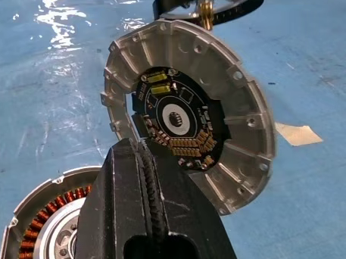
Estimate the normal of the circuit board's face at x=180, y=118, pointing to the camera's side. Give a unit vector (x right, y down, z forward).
x=-0.64, y=0.41, z=-0.65
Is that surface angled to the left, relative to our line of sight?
Yes
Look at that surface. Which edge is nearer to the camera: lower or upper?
The upper edge
